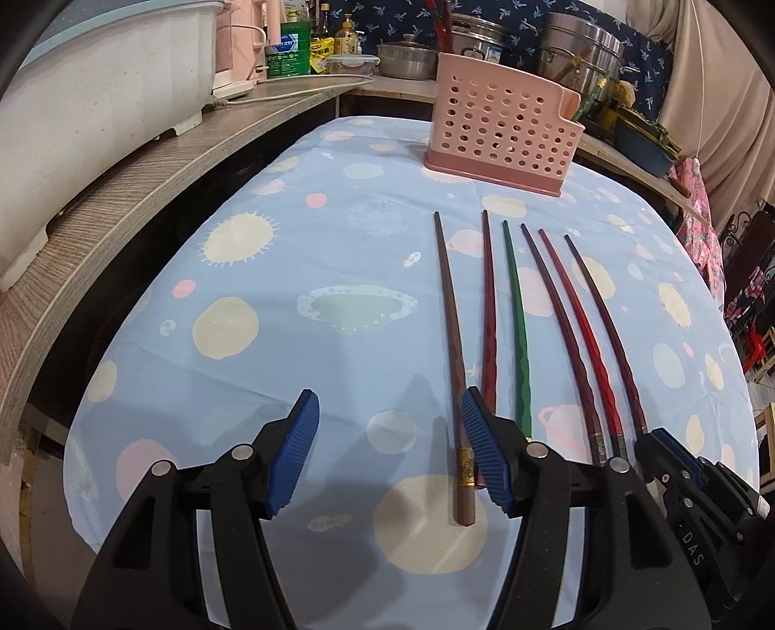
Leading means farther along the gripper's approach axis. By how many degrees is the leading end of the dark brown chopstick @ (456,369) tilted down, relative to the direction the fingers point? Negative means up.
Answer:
-37
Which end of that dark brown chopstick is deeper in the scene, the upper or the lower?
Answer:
Upper
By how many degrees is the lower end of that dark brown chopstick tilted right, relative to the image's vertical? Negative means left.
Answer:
5
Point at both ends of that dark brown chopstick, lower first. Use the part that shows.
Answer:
(464,526) and (436,212)
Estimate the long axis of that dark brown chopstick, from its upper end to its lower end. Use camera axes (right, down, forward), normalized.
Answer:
(-0.03, 0.79, -0.61)
